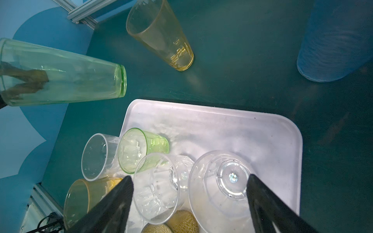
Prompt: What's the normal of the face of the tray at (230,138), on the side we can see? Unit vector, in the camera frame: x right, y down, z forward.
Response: x=-0.45, y=-0.20, z=-0.87

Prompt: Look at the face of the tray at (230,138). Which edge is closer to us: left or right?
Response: the right edge

